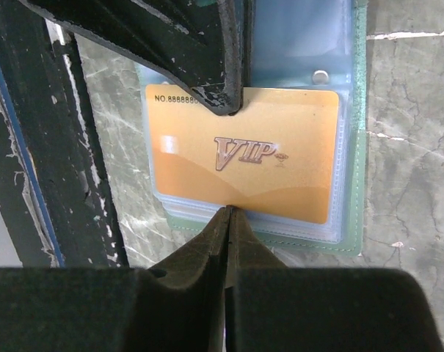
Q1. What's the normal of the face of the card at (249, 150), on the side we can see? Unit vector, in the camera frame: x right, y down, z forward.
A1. [-0.37, 0.38, -0.85]

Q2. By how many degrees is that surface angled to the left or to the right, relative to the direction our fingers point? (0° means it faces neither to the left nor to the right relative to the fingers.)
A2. to the left by 20 deg

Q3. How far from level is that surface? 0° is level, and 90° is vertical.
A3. 5 deg

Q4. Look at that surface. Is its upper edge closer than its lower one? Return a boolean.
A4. true

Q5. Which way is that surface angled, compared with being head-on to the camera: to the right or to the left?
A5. to the left

